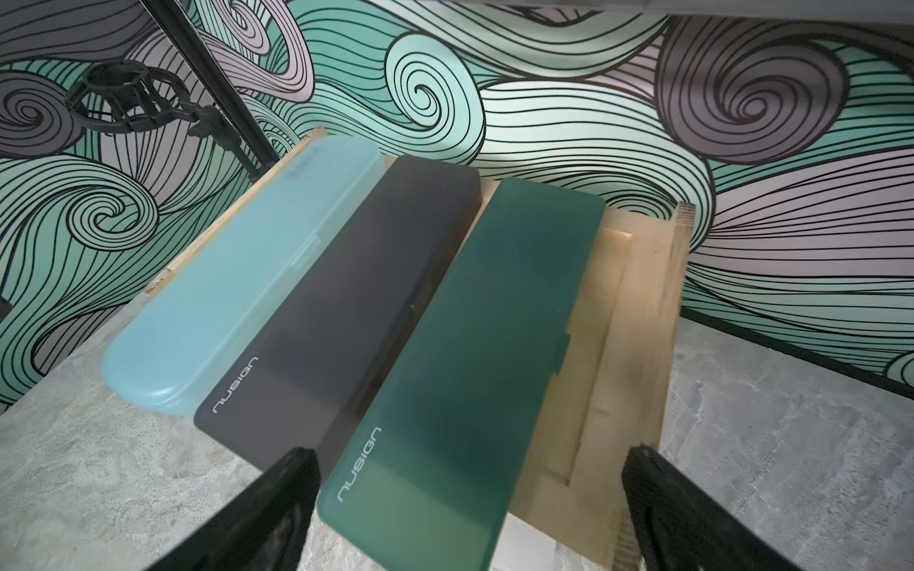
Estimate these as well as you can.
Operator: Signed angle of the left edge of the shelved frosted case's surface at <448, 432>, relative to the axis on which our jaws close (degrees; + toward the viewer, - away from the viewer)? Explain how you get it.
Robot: Normal (right, down, forward): [-0.12, -0.56, -0.82]
Line between the fingertips: [1.00, 0.01, -0.02]
Result: -6
